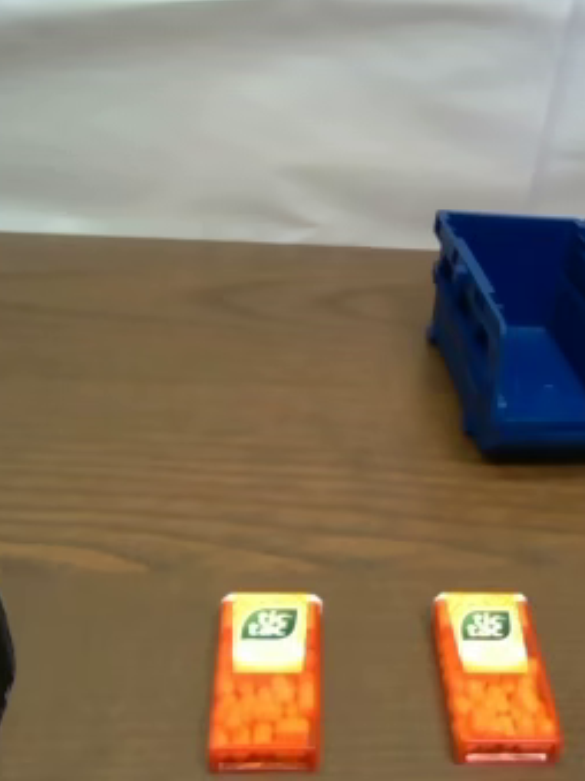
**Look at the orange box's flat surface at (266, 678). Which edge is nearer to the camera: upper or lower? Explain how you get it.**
Normal (right, down, forward): x=-0.03, y=-0.77, z=-0.64
Result: Lower

